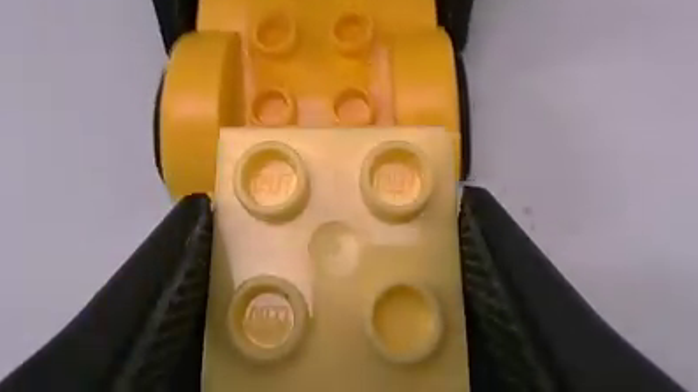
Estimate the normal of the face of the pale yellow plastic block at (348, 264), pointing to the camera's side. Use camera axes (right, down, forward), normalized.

[-0.04, -0.12, -0.99]

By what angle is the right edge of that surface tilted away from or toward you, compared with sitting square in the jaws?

Toward by 2°

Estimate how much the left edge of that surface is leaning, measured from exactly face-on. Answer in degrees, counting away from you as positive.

2

